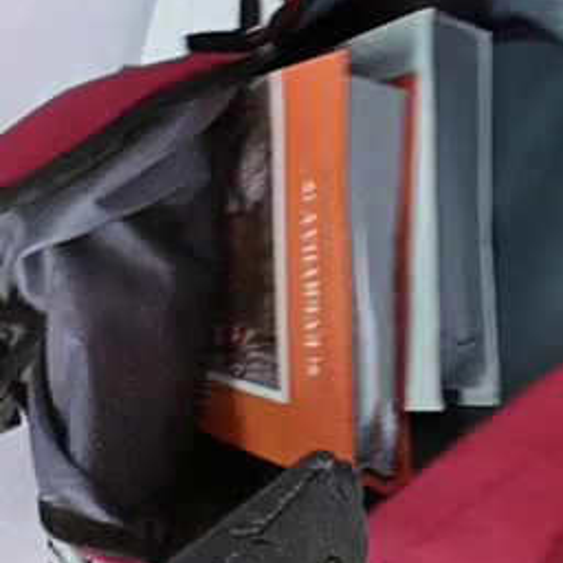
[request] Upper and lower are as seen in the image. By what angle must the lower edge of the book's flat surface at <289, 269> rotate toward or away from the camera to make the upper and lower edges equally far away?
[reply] turn it 2° toward the camera
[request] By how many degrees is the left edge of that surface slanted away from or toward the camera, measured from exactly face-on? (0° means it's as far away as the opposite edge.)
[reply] 50° away
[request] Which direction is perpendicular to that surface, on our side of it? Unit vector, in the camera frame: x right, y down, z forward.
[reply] [-0.77, 0.04, -0.63]
